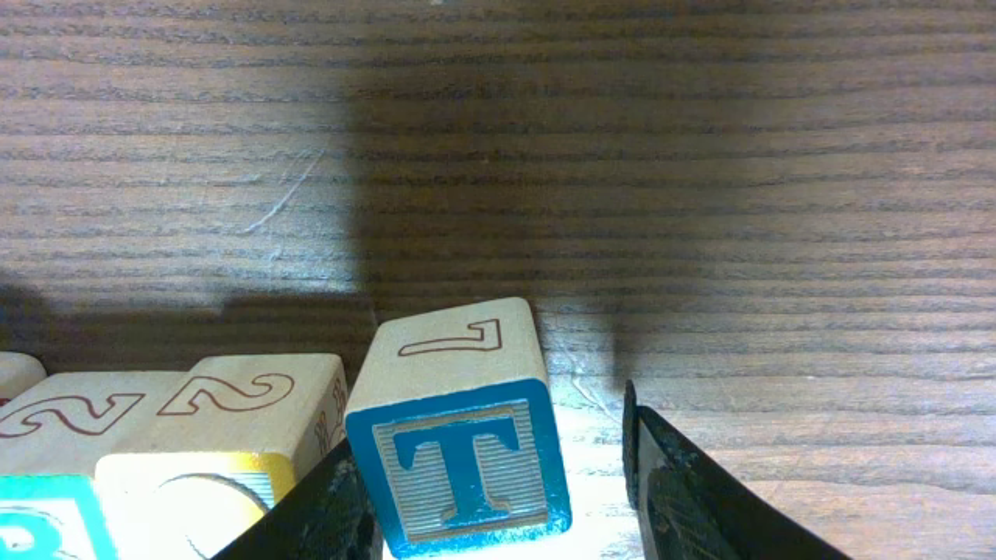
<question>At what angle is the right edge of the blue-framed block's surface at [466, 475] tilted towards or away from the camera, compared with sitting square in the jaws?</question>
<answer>3° away</answer>
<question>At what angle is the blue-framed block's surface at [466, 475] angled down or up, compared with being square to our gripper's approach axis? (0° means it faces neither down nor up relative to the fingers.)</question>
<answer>11° up</answer>
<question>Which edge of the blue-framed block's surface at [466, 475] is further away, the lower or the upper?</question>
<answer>lower</answer>
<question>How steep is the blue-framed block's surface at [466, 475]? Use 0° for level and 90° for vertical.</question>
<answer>6°</answer>
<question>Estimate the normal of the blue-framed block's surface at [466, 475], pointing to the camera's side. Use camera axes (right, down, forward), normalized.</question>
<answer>x=0.06, y=0.24, z=-0.97</answer>
